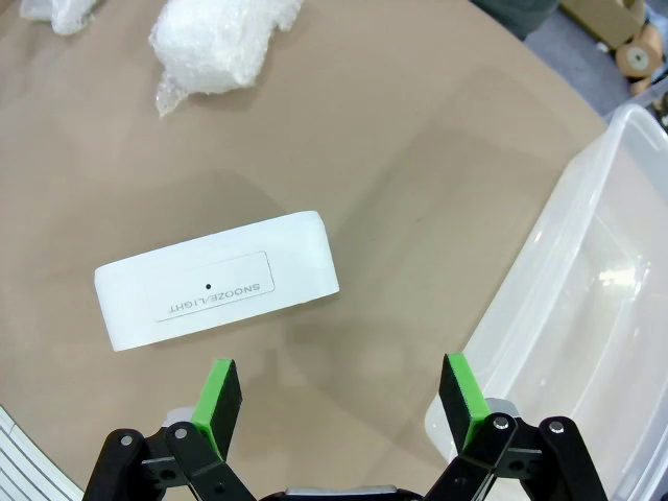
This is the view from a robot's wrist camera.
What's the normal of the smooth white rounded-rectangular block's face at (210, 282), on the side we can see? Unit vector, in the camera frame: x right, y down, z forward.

(0.18, -0.14, -0.97)

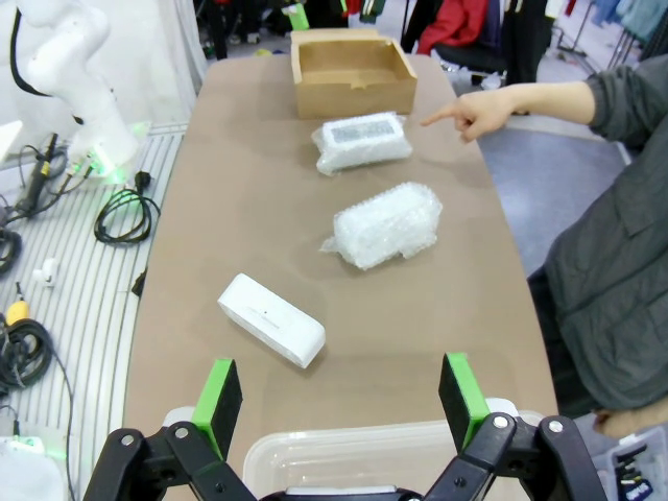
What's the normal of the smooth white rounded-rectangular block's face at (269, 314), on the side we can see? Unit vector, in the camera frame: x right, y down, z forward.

(0.00, -0.51, -0.86)

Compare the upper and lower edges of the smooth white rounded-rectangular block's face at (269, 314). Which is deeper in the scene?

Upper

